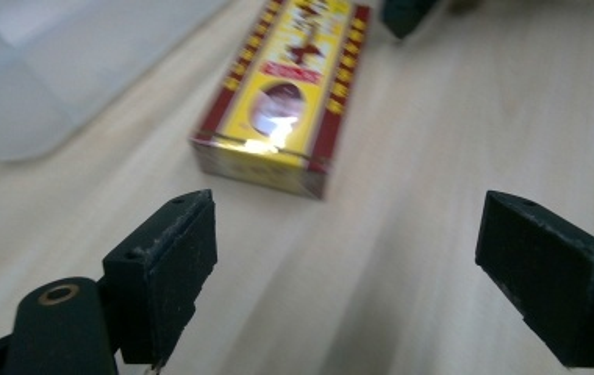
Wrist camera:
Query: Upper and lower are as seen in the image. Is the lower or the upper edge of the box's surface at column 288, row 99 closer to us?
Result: the lower edge
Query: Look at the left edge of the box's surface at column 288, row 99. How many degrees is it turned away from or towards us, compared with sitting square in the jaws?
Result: towards us by 5°
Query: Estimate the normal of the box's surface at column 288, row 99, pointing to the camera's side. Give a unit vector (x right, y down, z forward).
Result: (0.03, -0.49, -0.87)
